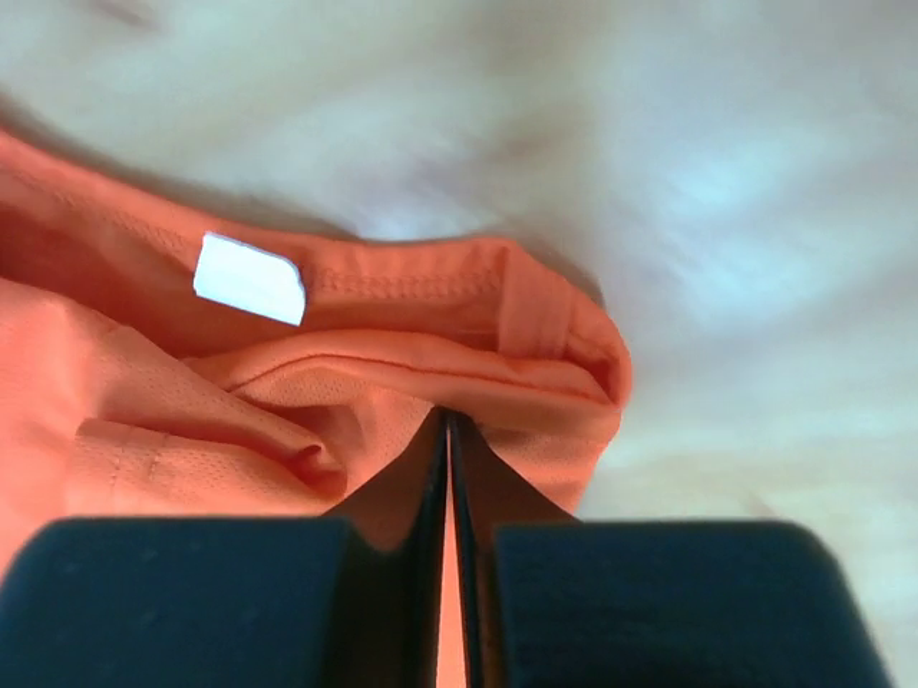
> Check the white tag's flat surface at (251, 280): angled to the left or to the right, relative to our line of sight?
left
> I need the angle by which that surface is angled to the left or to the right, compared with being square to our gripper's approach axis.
left by 9°
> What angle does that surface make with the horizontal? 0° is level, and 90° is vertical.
6°
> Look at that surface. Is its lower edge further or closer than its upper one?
further
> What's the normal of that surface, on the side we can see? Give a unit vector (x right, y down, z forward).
[-0.13, 0.39, -0.91]
